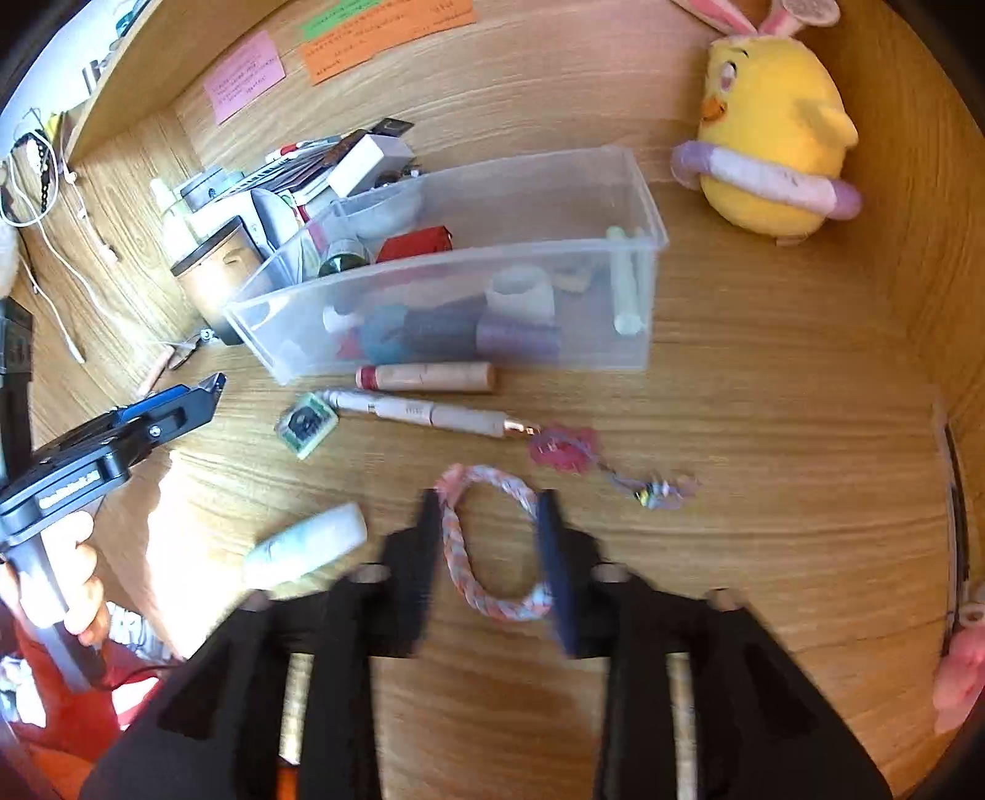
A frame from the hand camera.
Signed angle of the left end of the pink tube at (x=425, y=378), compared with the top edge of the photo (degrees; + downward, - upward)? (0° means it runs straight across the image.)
0
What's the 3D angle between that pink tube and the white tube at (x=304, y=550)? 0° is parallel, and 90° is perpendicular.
40 deg.
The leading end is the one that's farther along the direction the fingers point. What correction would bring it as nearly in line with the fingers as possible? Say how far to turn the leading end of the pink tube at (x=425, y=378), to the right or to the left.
Turn it to the right by 71 deg.
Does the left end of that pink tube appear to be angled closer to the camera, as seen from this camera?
No.
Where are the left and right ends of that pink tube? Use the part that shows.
(x=354, y=379) and (x=496, y=378)
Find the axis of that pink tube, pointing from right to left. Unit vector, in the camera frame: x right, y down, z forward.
(-0.95, -0.02, 0.32)
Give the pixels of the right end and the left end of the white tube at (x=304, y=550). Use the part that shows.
(x=365, y=517) and (x=243, y=582)
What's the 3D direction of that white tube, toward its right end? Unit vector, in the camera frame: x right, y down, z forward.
(0.86, -0.49, 0.14)
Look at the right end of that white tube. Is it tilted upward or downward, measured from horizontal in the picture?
Upward.
